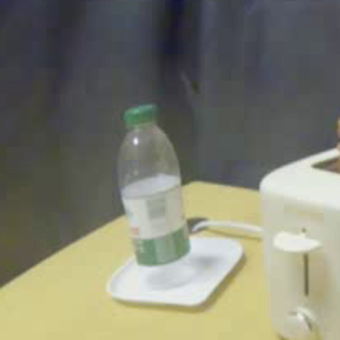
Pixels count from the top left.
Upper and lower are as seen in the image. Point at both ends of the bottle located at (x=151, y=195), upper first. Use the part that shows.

(x=138, y=105) and (x=172, y=287)

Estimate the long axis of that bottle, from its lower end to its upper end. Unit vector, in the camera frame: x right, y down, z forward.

[-0.19, -0.97, -0.18]

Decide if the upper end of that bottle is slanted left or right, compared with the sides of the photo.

left

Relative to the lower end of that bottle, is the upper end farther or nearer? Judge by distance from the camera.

nearer

